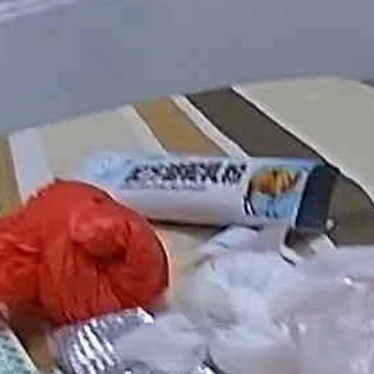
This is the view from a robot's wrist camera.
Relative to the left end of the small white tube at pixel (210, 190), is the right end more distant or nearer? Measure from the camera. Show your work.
Ends: right (336, 204); left (84, 181)
Axis, left to right (right, down, forward): [0.74, 0.08, -0.67]
Result: Nearer
